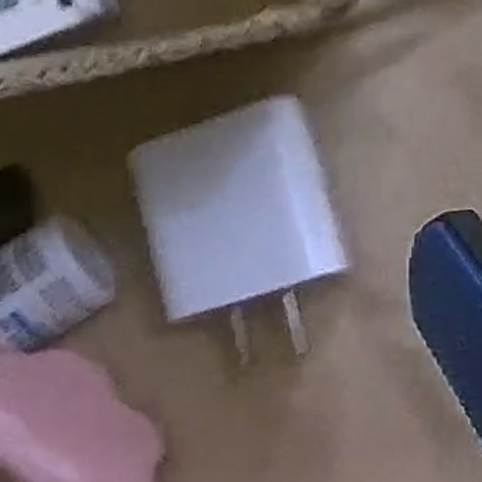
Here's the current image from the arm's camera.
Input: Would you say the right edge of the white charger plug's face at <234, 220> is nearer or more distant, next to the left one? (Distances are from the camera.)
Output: Nearer.
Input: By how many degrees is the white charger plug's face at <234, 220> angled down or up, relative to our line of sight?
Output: 7° up.
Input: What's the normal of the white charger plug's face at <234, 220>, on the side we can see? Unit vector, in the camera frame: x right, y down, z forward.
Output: [-0.24, -0.10, -0.97]
